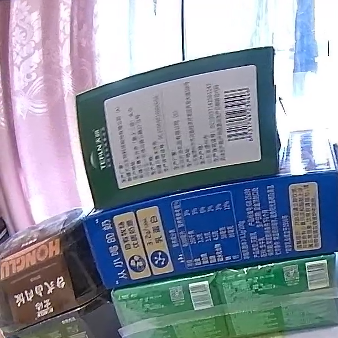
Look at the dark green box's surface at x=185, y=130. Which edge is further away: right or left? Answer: left
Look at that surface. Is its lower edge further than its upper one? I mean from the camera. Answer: yes
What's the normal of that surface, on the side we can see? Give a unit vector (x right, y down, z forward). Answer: x=-0.27, y=0.28, z=-0.92
